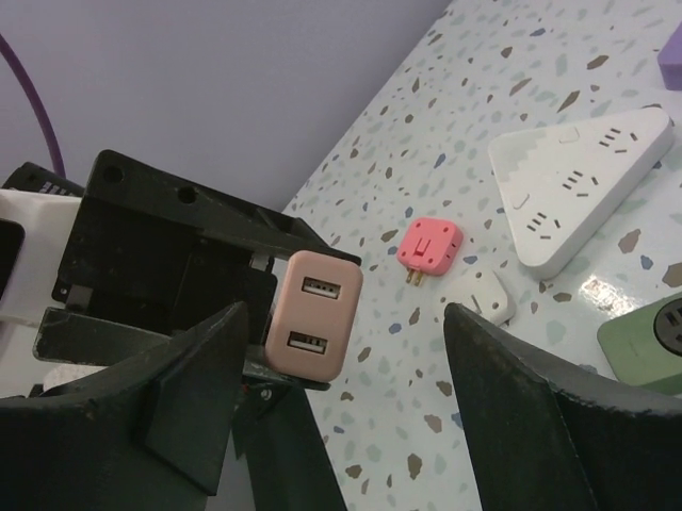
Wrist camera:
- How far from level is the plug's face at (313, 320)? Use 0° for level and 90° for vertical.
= 55°
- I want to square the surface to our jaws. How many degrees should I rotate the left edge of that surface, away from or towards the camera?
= turn it 4° away from the camera
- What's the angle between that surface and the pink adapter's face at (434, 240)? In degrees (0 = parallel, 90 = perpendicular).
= 55°
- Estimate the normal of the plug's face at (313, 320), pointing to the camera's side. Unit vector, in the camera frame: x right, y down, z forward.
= [0.04, -0.09, -1.00]
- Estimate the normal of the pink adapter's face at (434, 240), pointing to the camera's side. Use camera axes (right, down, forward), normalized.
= [-0.70, -0.43, -0.57]
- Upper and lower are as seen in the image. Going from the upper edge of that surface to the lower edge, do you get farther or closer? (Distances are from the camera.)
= closer
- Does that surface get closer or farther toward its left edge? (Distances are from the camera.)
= farther
